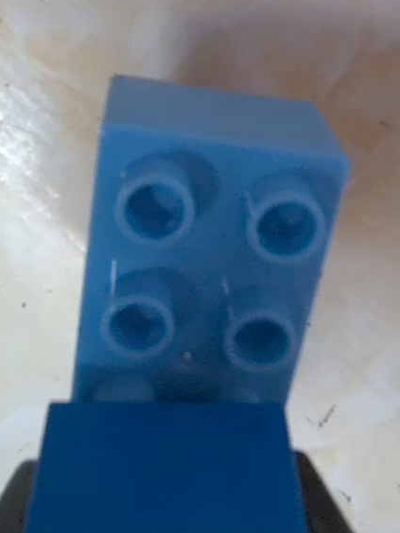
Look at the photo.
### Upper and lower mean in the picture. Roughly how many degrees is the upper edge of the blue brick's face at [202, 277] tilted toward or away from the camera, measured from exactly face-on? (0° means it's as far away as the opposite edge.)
Toward by 29°.

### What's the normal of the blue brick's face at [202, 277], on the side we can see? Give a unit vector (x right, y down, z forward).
(0.06, 0.47, -0.88)

